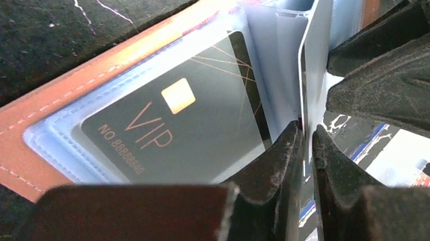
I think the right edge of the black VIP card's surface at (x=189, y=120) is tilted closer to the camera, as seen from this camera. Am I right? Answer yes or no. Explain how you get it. Normal (right, down, forward): x=0.59, y=0.50, z=-0.64
Result: No
